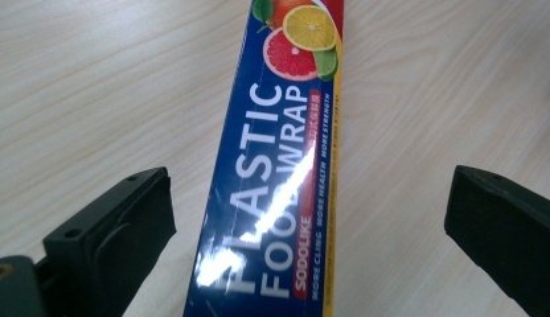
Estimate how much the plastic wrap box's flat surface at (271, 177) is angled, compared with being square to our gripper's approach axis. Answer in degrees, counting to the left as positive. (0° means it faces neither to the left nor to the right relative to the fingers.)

-8

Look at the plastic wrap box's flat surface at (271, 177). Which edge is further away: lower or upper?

Upper.

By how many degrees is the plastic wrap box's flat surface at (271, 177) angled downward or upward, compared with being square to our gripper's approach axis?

41° up.

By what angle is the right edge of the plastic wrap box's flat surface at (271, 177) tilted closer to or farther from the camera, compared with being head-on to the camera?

4° farther.

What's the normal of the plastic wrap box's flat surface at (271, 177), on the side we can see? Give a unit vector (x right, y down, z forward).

(0.08, -0.39, -0.92)

